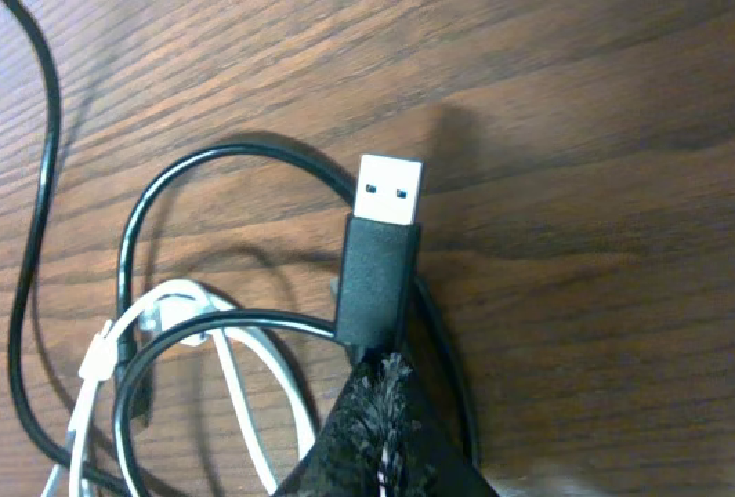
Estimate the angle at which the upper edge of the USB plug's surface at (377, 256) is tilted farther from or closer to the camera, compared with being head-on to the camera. 7 degrees closer
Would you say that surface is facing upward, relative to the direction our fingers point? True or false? True
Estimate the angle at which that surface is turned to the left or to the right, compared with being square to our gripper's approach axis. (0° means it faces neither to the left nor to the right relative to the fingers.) 13 degrees left
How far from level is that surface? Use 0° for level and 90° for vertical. 16 degrees
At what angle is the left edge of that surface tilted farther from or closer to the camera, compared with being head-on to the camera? 11 degrees farther
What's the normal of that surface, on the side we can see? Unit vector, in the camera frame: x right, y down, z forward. [-0.22, 0.11, -0.97]
